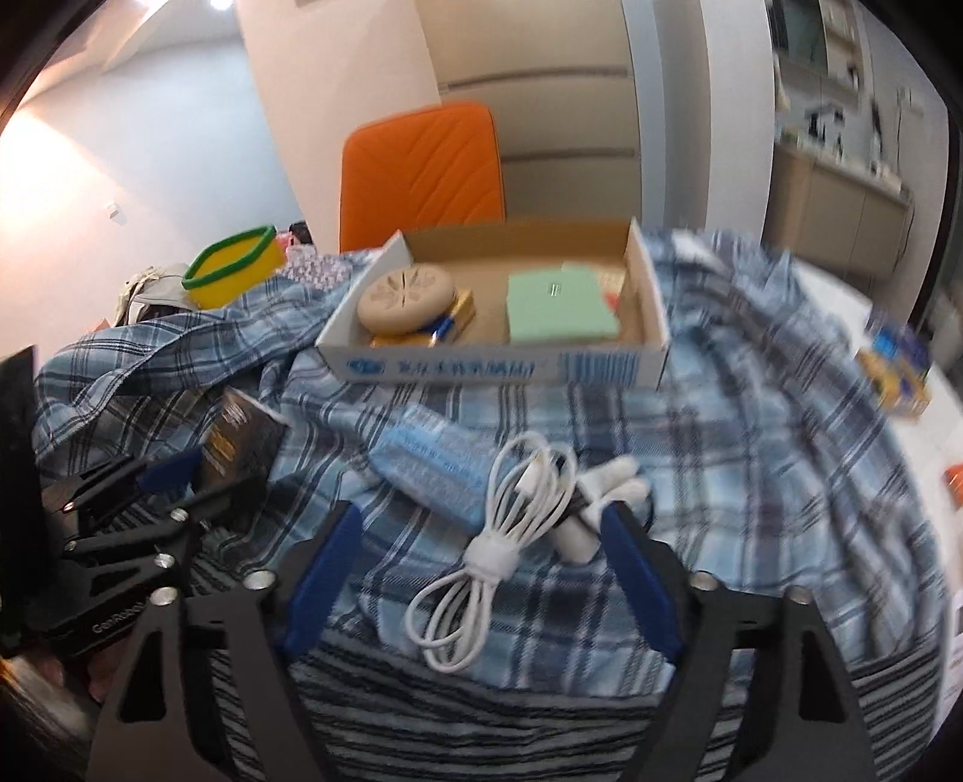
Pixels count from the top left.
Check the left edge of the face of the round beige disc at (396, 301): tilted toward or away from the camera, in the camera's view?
Away
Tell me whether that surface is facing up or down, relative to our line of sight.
Up
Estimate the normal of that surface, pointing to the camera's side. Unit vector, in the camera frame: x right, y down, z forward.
x=-0.18, y=-0.65, z=-0.74
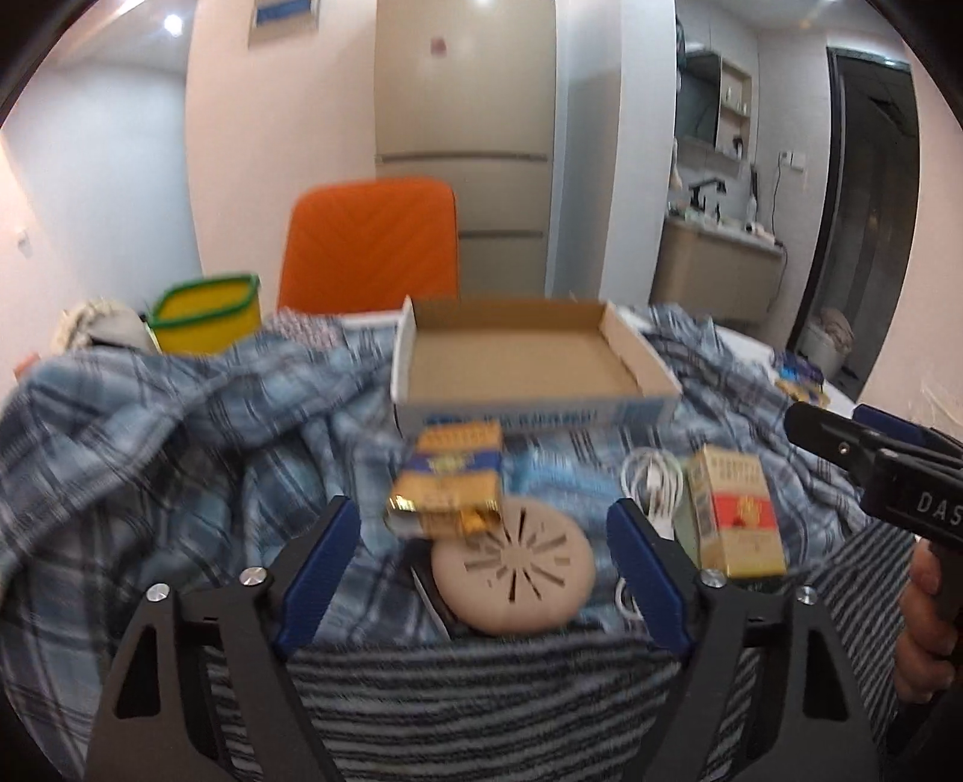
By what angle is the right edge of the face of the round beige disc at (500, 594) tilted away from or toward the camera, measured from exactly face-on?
9° away
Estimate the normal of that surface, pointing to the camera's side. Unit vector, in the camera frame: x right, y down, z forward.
x=0.11, y=-0.81, z=-0.57
